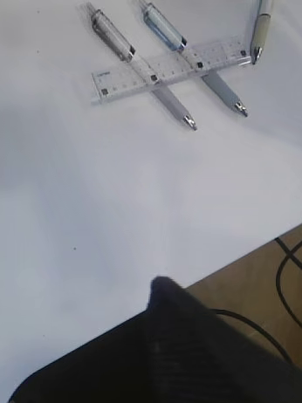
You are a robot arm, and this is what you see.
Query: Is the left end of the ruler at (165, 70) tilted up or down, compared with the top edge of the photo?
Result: down
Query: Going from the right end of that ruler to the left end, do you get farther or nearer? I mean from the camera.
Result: nearer
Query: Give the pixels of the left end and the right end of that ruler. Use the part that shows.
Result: (90, 91) and (249, 46)
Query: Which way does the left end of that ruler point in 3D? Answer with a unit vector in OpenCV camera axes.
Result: x=-0.81, y=0.31, z=-0.49
